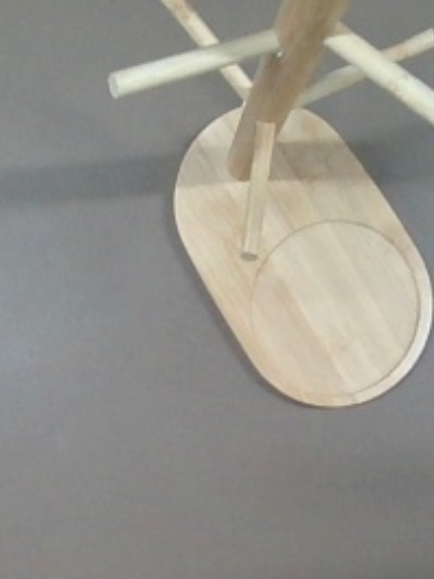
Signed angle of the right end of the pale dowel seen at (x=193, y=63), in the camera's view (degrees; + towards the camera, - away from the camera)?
-30
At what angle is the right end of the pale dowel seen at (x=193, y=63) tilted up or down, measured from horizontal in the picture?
up by 16 degrees
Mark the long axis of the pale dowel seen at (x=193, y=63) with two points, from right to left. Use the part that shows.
(x=279, y=39) and (x=110, y=87)
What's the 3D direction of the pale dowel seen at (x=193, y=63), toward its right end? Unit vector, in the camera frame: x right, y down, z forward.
(0.83, -0.30, 0.46)
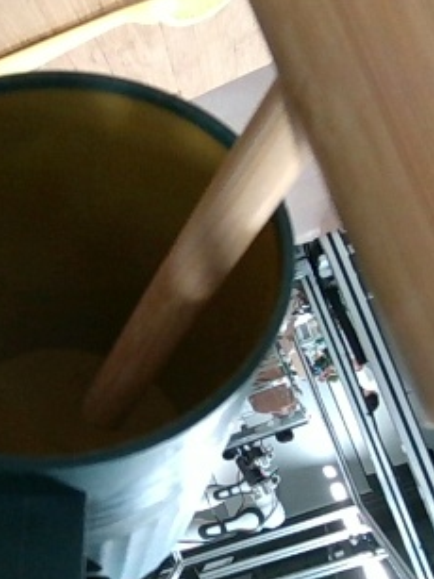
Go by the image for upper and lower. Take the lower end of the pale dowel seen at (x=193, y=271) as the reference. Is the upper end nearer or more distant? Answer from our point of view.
nearer
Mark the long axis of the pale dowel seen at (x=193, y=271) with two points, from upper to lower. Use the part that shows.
(x=305, y=104) and (x=91, y=423)
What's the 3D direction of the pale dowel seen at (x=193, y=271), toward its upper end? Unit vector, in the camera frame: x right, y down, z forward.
(0.42, -0.59, -0.69)
